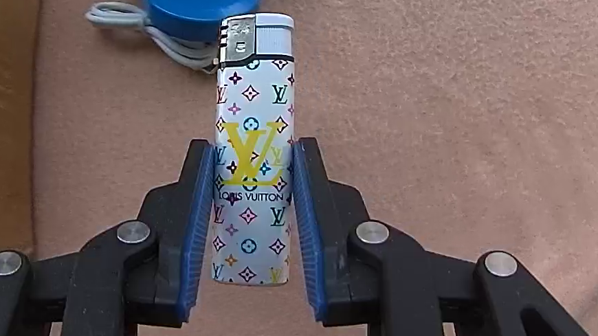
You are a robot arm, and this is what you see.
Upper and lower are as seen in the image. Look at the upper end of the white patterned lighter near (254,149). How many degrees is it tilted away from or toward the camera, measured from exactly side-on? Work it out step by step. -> Ends: upper (258,13); lower (249,284)
Axis, lower to upper (right, down, forward): x=0.02, y=-1.00, z=0.00
Result: Away by 3°
